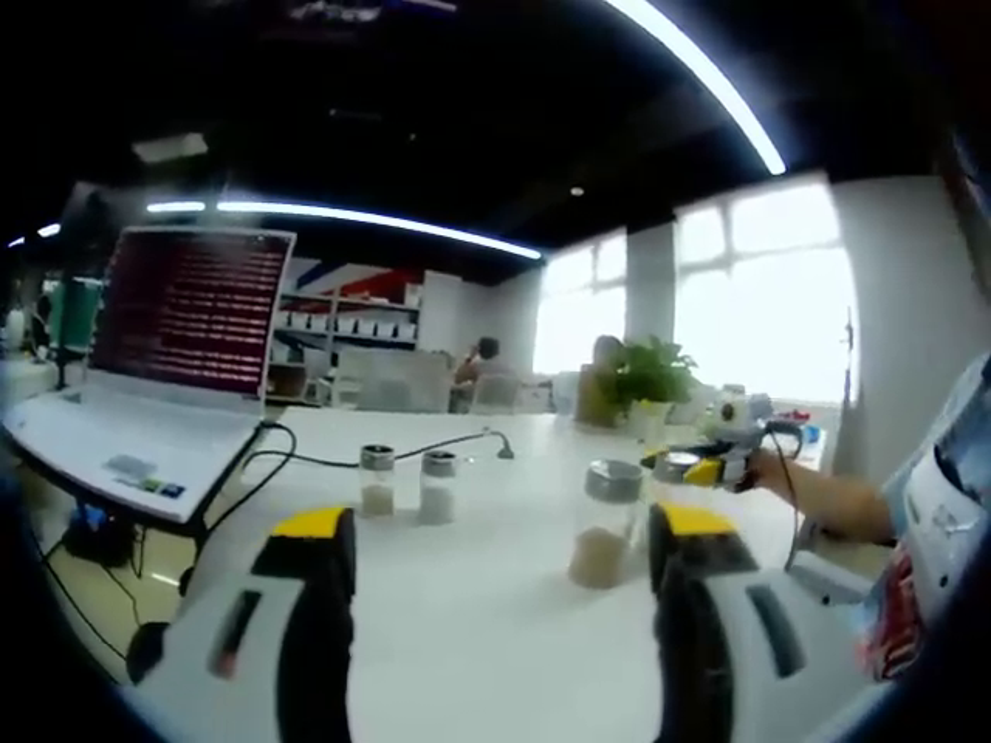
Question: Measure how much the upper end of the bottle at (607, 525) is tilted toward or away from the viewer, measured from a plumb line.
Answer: 1 deg toward.

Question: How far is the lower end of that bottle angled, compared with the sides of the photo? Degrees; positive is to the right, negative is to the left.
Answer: -14

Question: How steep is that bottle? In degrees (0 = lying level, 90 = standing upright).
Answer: 88 deg.

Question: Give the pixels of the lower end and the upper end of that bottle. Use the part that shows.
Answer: (589, 587) and (620, 461)

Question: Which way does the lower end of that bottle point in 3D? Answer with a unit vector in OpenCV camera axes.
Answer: (-0.11, 0.99, 0.03)

